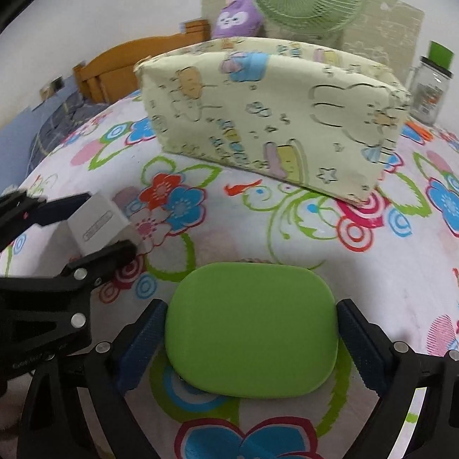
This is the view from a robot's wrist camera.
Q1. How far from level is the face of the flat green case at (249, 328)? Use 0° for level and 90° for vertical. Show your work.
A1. Normal (right, down, forward): [-0.06, -0.56, -0.82]
Up: [-0.09, -0.57, -0.82]
Result: 2°

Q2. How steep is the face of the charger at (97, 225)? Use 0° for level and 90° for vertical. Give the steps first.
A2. Normal (right, down, forward): [0.04, -0.49, -0.87]
Up: [-0.09, -0.57, -0.82]
Result: 9°

